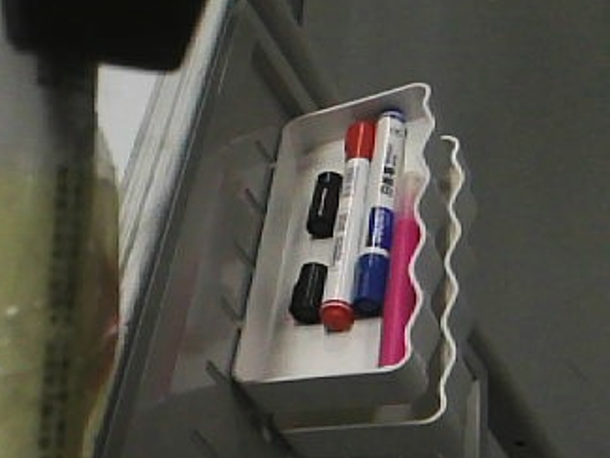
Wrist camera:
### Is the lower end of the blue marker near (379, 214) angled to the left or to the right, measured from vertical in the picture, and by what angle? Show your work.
Ends: lower (367, 316); upper (393, 110)
Result: left by 7°

